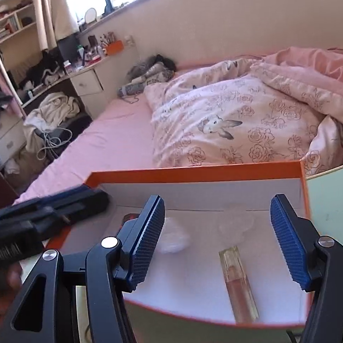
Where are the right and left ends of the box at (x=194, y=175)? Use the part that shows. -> (x=306, y=167) and (x=83, y=177)
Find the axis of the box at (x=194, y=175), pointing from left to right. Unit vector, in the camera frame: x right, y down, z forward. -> [0.87, -0.04, -0.49]
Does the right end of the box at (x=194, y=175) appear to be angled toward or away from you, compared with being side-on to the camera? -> Toward
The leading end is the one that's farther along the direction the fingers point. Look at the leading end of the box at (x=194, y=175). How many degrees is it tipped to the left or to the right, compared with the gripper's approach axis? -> Left by 75 degrees
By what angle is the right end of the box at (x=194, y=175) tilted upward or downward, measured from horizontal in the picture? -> Up by 2 degrees
